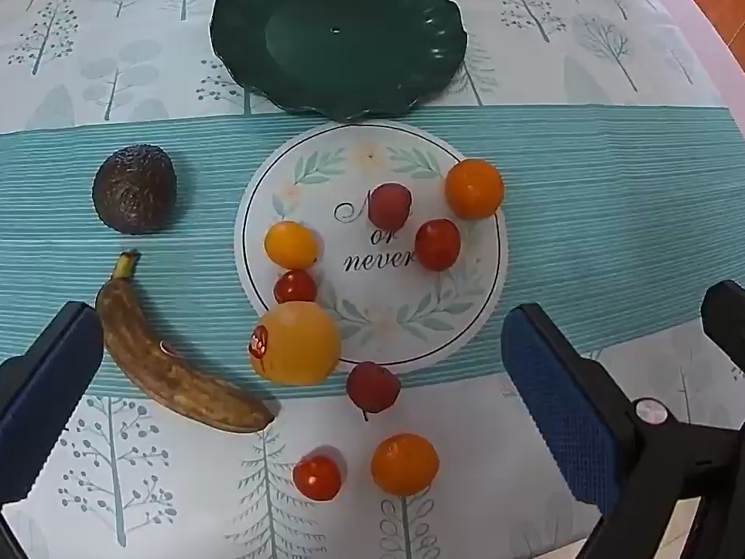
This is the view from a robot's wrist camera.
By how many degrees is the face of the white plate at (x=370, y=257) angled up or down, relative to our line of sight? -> 22° up
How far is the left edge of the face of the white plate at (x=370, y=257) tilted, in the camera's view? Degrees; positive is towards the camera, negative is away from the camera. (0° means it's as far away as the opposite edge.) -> 8
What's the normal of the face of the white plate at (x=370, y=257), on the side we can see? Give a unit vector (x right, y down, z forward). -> (0.14, -0.32, -0.94)
